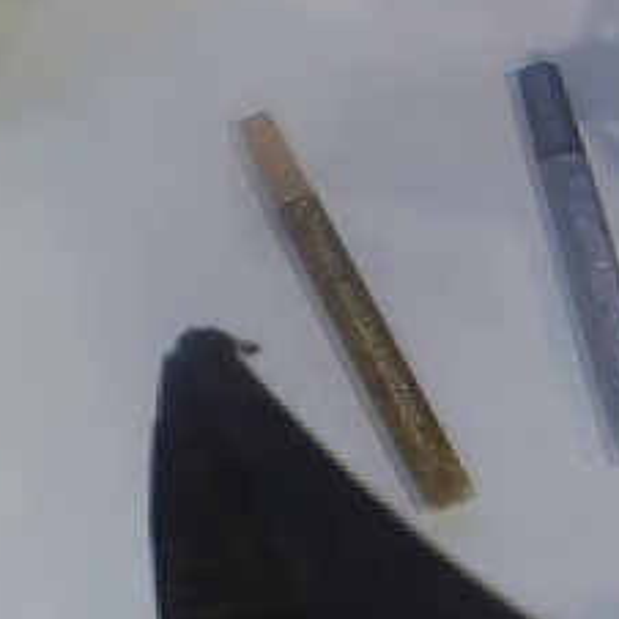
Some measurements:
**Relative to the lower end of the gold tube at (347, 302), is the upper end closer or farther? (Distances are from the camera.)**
Farther.

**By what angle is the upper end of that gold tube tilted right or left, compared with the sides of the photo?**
Left by 28°.

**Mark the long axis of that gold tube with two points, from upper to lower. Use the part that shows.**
(251, 117) and (453, 504)

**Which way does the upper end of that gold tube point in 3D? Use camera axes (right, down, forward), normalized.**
(-0.42, -0.88, 0.22)

